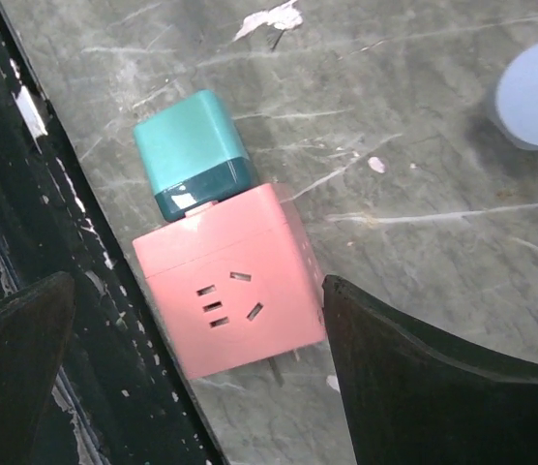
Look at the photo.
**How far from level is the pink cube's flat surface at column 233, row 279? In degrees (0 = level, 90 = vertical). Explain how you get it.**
Normal (right, down, forward): [-0.10, 0.08, -0.99]
Up: [-0.12, 0.11, -0.99]
Result: 2 degrees

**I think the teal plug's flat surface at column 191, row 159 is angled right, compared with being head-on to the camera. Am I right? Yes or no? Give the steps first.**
Normal (right, down, forward): [-0.16, 0.04, -0.99]
Result: no

